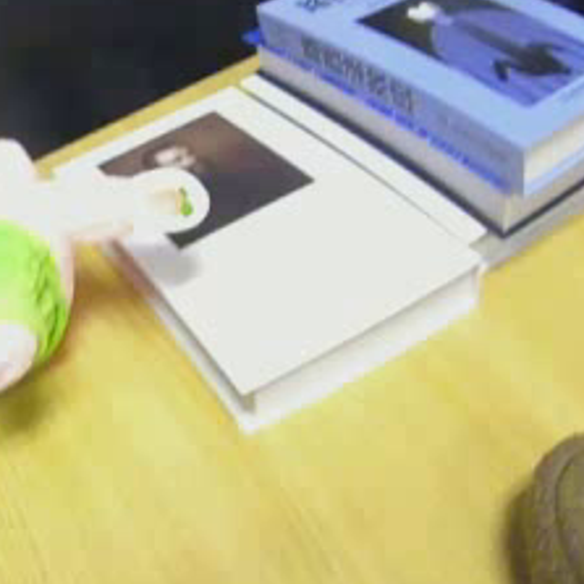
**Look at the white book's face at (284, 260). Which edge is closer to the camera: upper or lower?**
Lower

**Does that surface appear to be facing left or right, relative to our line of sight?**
Left

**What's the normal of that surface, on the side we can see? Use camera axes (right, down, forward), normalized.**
x=-0.08, y=-0.73, z=-0.68

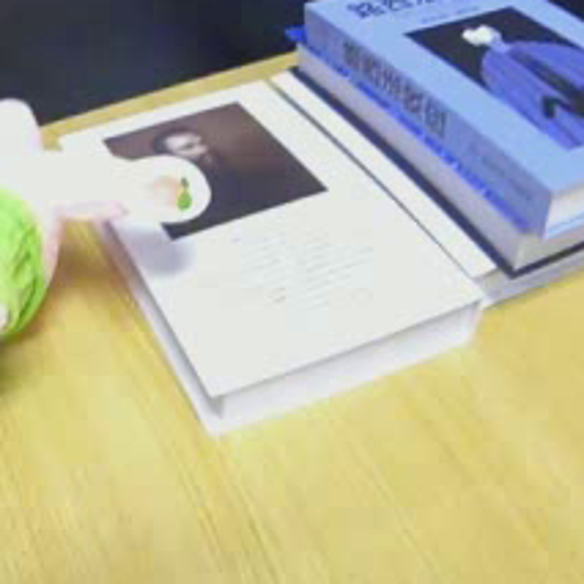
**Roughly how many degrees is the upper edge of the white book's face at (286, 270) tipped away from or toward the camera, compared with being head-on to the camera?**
47 deg away

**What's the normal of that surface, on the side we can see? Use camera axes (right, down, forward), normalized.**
x=0.02, y=-0.72, z=-0.70

